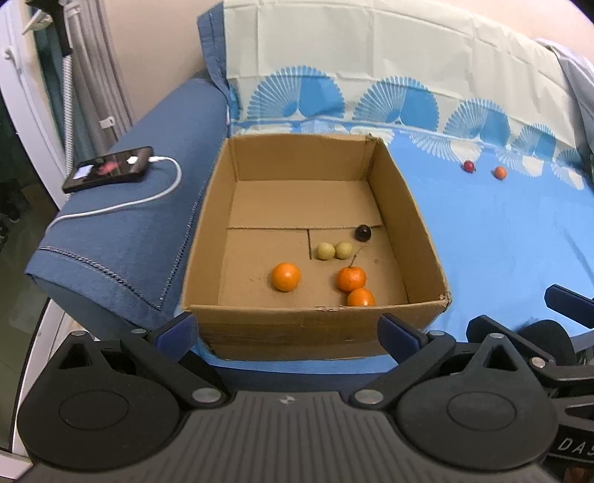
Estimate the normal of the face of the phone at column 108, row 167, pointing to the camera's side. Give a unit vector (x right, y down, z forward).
(0.05, -0.62, -0.78)
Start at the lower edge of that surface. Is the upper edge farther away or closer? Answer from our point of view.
Farther away
